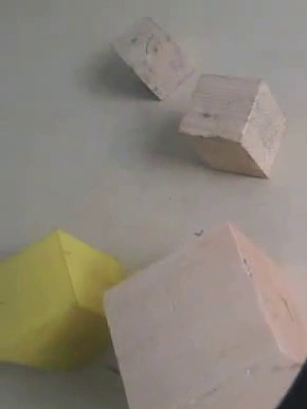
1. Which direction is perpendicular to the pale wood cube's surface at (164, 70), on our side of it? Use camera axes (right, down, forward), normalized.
(0.45, 0.58, -0.68)
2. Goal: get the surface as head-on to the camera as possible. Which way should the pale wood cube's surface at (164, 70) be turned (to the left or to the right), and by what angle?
turn it to the left by 29°
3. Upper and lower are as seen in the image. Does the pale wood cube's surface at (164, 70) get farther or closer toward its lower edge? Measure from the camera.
farther
